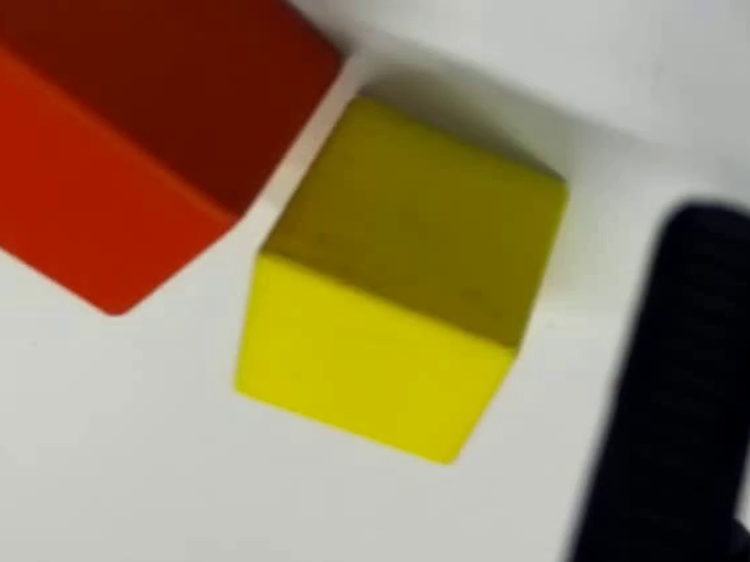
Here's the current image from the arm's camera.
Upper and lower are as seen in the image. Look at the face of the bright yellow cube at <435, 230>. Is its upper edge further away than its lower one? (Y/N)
Y
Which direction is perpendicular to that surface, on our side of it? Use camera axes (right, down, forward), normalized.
[0.19, -0.60, -0.78]
